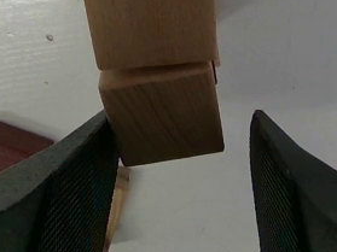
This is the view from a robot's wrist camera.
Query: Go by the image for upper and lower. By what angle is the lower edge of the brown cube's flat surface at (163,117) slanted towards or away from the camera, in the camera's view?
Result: 41° away
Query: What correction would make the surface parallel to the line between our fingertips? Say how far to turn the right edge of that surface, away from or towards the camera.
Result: Turn it 3° towards the camera
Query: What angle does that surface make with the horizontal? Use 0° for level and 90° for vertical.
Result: 2°
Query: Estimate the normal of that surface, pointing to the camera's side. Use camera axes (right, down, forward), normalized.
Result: [-0.01, 0.67, -0.75]
